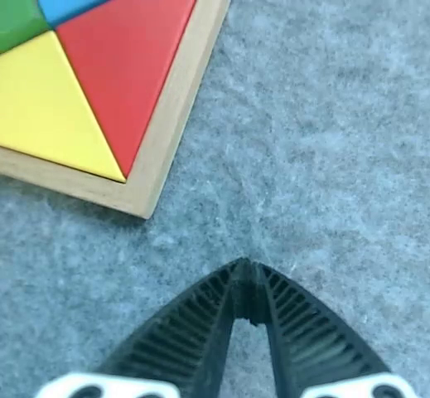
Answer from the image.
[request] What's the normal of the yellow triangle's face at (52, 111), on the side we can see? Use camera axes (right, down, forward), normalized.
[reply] (-0.16, -0.17, -0.97)
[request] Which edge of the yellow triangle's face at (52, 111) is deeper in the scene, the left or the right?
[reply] the left edge
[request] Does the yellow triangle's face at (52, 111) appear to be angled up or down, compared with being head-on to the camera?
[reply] up
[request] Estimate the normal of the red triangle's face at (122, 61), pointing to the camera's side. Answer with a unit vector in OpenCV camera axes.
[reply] (-0.14, -0.17, -0.98)
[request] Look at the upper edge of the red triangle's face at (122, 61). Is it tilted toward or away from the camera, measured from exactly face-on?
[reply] away
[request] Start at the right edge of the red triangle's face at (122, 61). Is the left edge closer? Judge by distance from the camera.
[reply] no
